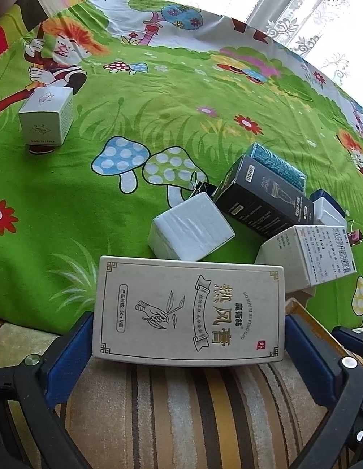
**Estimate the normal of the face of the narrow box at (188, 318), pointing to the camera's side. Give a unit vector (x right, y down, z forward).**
[0.05, -0.35, -0.94]

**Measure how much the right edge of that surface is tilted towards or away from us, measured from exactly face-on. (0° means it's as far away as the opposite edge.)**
away from us by 4 degrees

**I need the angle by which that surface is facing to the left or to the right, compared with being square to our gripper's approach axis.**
to the right by 5 degrees

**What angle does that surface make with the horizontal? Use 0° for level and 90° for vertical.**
13 degrees

